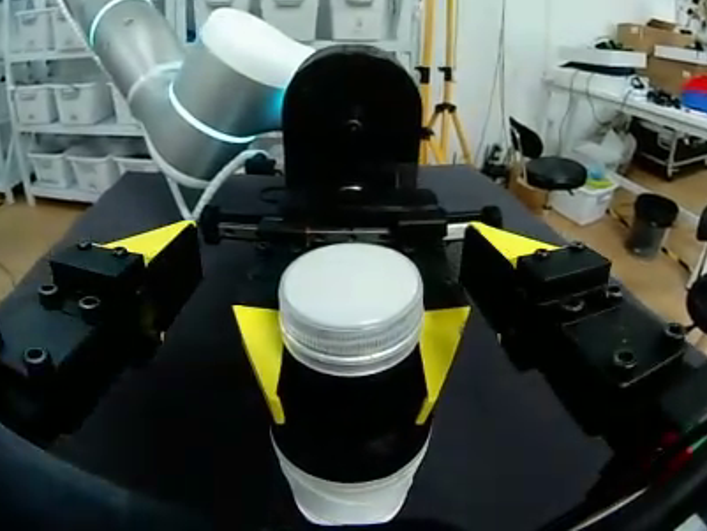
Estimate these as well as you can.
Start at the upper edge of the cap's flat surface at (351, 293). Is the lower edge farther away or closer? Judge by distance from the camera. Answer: Closer.
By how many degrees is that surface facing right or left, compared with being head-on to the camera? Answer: 1 deg right.
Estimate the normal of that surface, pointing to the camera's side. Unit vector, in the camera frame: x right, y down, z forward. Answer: x=0.01, y=-0.74, z=-0.67
